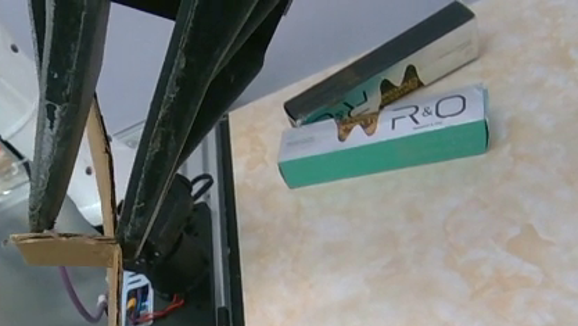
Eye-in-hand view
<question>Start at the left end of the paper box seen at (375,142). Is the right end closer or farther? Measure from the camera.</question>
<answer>Closer.</answer>
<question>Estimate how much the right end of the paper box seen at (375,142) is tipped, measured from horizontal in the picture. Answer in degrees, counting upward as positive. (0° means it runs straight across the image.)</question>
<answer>11</answer>
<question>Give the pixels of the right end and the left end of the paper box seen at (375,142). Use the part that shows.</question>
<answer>(487,119) and (279,161)</answer>
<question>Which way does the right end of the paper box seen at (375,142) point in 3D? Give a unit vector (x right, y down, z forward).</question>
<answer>(0.94, -0.15, -0.29)</answer>
